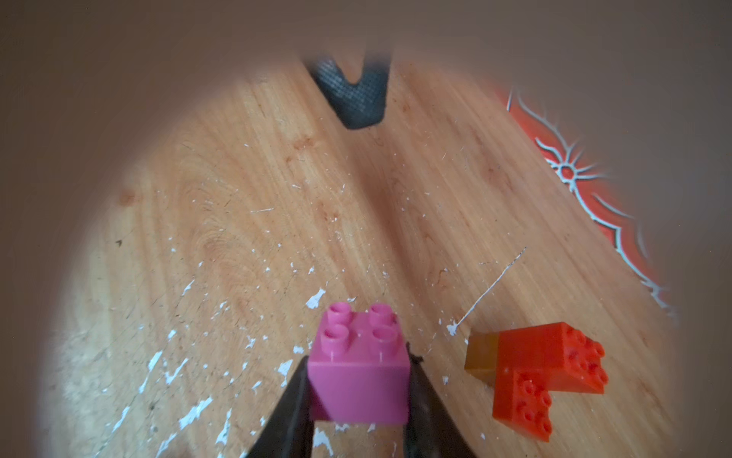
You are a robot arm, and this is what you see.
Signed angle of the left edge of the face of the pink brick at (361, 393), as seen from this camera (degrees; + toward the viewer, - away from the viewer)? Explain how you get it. Normal (right, down, forward): [0.07, 0.26, -0.96]
Result: 4
